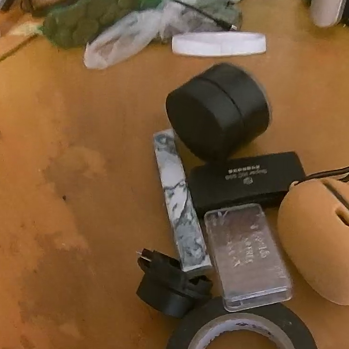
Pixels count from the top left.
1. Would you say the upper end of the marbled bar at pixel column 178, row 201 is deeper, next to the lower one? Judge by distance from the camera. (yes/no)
yes
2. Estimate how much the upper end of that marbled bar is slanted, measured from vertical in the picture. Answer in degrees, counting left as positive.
14
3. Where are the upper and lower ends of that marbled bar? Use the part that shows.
column 160, row 131 and column 197, row 272
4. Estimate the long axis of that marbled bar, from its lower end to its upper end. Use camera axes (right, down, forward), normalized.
[-0.18, -0.67, 0.72]
